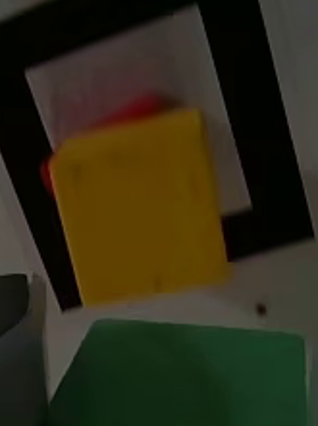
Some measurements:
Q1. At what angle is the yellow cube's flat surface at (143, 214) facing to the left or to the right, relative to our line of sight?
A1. 3 degrees right

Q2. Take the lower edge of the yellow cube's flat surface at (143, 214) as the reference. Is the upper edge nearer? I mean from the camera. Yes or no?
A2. yes

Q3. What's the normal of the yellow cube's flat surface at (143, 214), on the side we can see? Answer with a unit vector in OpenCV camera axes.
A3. x=0.06, y=0.16, z=-0.99

